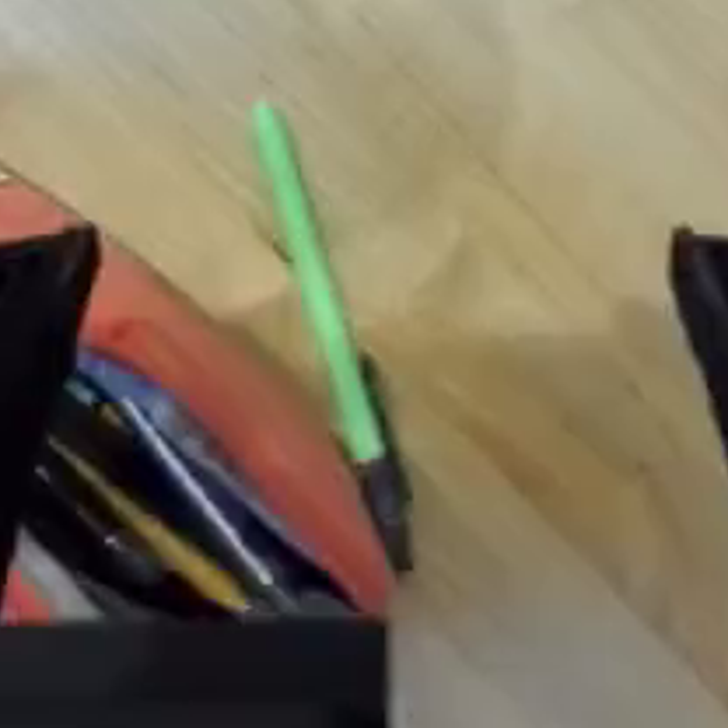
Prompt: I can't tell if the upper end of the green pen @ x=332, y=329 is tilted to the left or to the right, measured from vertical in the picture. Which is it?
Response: Left.

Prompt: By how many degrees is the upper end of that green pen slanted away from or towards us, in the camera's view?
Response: 3 deg away.

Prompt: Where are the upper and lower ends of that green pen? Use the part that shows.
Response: x=259, y=102 and x=409, y=568

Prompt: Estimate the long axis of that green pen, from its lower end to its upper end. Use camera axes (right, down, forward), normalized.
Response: [-0.31, -0.95, 0.01]

